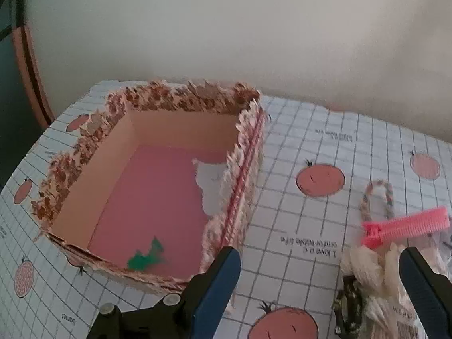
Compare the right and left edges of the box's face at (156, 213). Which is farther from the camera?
left
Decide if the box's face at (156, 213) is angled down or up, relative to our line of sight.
up
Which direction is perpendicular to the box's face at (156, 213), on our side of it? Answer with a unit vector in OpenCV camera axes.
x=-0.15, y=-0.66, z=-0.74
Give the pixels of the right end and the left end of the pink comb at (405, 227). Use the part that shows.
(448, 215) and (360, 238)
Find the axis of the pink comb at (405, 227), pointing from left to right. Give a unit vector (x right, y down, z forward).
x=0.65, y=-0.31, z=-0.69
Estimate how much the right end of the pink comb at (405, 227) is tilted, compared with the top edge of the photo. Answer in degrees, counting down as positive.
-14
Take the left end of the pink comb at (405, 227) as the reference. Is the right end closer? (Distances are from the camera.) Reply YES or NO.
YES
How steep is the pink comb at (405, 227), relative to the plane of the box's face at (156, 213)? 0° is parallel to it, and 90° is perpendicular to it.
38 degrees
